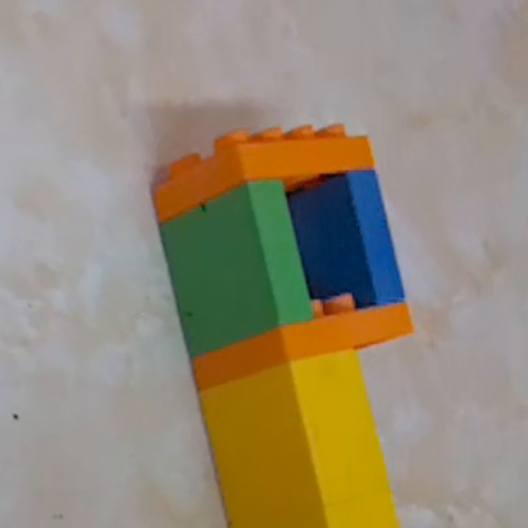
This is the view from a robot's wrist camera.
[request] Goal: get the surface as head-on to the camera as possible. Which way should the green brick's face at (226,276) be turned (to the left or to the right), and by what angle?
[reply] Turn it to the right by 34 degrees
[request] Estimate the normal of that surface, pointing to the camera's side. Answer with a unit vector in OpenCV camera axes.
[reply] (-0.53, 0.03, -0.85)
